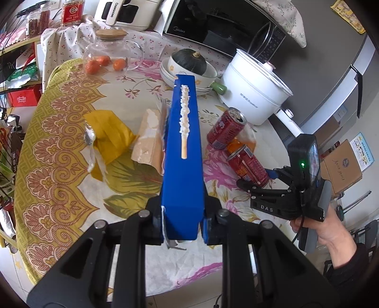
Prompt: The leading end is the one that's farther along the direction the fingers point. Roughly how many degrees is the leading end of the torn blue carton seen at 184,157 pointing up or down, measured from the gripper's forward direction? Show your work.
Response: Ends: upper 185,74; lower 183,240
Axis, lower to upper (right, down, forward): [-0.01, -0.85, 0.53]
Fingers: [-0.05, -0.30, 0.95]
Result: Up by 41 degrees.

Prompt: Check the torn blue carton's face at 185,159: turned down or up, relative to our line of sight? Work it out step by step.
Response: Normal (right, down, forward): [0.04, -0.55, -0.83]
Result: Up.

